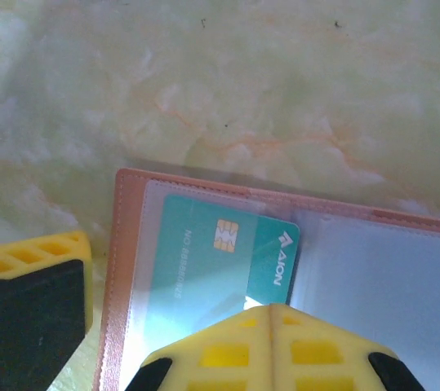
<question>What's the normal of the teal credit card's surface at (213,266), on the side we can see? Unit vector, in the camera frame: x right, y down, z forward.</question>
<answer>[-0.44, 0.02, -0.90]</answer>
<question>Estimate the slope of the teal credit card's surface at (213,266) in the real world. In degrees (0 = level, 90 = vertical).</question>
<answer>2°</answer>
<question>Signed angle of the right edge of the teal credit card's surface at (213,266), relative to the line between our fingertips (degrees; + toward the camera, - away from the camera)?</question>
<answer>18</answer>
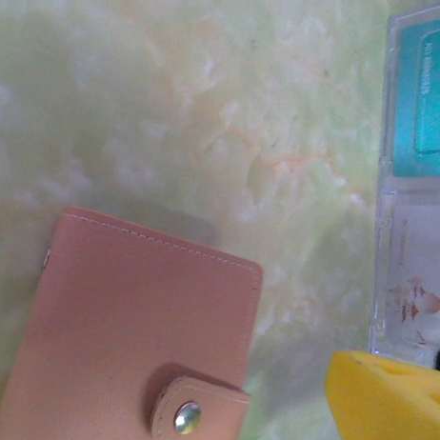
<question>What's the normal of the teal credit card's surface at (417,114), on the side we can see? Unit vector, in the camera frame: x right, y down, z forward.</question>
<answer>[-0.35, 0.04, -0.93]</answer>
